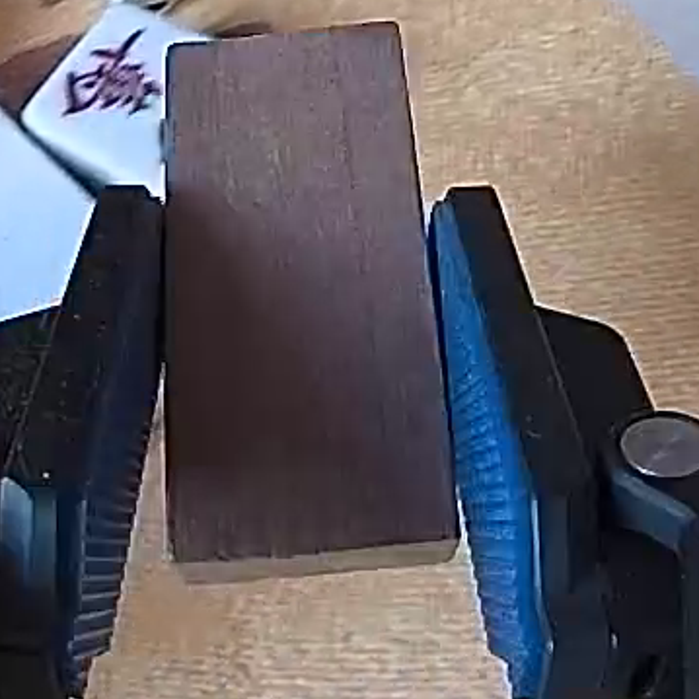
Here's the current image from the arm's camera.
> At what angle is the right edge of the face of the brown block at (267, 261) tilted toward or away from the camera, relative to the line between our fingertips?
toward by 3°
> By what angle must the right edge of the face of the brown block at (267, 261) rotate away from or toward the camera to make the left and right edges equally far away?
turn it away from the camera by 5°
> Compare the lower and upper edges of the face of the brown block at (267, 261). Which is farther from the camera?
upper
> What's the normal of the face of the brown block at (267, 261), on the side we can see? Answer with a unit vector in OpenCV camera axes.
x=-0.02, y=-0.38, z=-0.93
